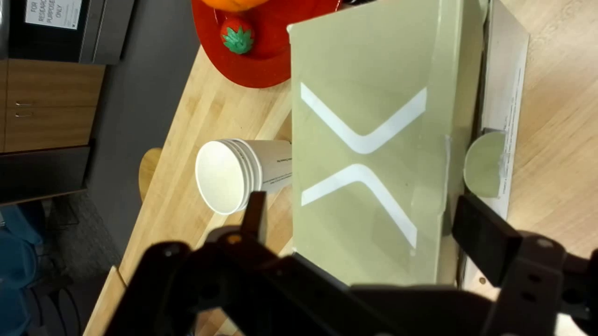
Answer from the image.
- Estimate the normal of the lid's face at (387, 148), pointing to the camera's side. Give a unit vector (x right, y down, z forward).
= (-0.68, 0.15, -0.72)
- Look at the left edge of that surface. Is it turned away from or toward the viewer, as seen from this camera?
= away from the viewer
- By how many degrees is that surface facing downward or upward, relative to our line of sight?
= 7° downward
